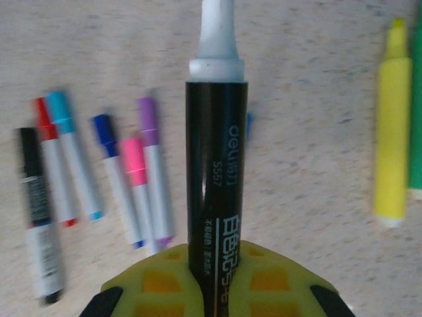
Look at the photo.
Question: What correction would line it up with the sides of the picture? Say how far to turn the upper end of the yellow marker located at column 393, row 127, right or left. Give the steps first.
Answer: Ends: upper column 399, row 17; lower column 387, row 226
Result: turn it 3 degrees left

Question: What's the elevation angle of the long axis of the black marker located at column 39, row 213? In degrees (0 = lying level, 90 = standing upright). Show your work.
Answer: Ends: upper column 26, row 127; lower column 52, row 303
Axis, lower to upper (right, down, forward): x=-0.11, y=-0.99, z=-0.05
Up: x=-0.23, y=0.00, z=-0.97
Result: 4 degrees

